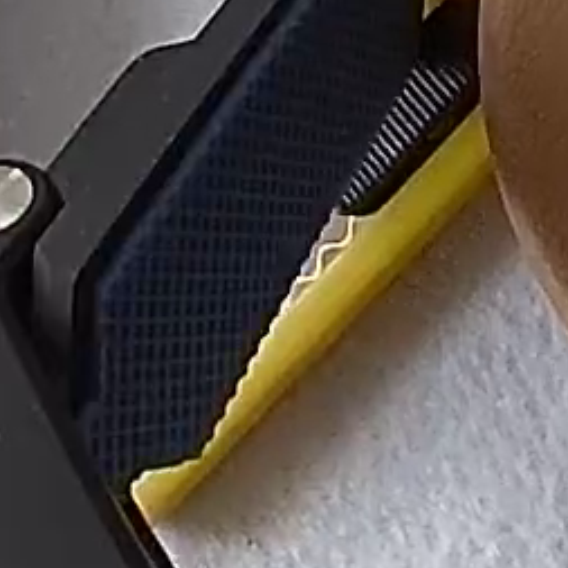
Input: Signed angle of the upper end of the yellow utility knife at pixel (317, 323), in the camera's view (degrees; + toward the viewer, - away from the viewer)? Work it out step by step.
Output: Ends: upper (490, 118); lower (149, 522)
Axis, lower to upper (right, down, forward): [0.54, -0.65, -0.54]
Result: 35
